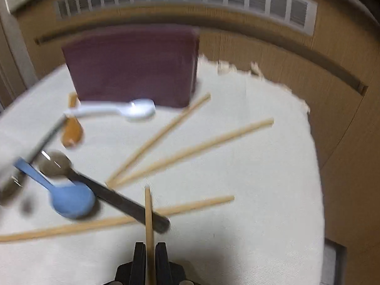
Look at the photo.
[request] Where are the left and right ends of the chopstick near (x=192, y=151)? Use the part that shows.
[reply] (x=111, y=187) and (x=273, y=119)
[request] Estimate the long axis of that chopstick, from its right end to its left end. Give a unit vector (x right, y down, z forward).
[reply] x=-0.82, y=0.33, z=-0.46
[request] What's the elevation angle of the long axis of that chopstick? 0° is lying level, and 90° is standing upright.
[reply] 0 deg.
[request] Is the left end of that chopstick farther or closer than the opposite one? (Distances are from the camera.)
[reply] Closer.
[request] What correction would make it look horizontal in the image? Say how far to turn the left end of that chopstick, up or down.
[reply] Turn it 23 deg up.
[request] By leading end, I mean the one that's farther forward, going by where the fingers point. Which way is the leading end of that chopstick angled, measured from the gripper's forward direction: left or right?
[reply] Right.
